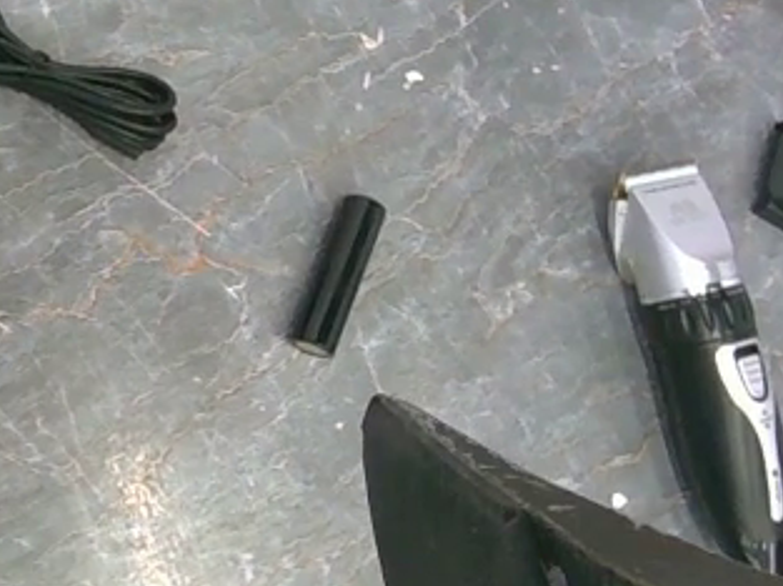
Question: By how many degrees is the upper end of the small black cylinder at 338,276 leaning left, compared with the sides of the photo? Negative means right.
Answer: -19

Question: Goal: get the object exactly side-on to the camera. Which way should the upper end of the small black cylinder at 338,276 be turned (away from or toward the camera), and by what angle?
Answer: turn it toward the camera by 18°

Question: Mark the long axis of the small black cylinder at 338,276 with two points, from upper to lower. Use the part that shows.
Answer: 365,197 and 310,354

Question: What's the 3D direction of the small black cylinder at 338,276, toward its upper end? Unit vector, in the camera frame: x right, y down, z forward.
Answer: [0.29, -0.90, 0.31]

